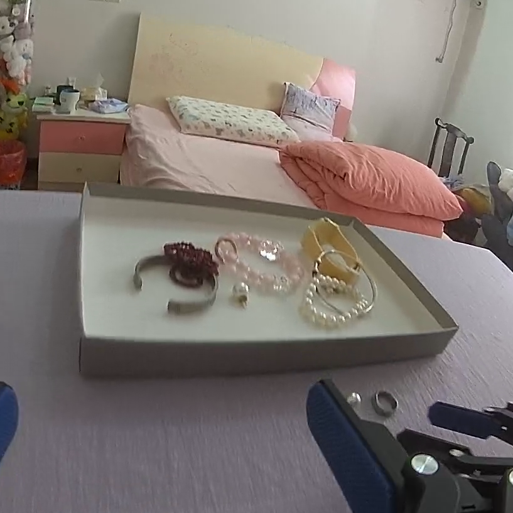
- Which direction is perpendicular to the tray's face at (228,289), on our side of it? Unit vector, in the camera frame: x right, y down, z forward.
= x=0.31, y=-0.80, z=-0.51
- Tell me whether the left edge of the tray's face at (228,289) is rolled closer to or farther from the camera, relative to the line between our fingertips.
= closer
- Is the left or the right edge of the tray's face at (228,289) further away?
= right
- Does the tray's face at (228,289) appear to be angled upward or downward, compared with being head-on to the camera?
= up
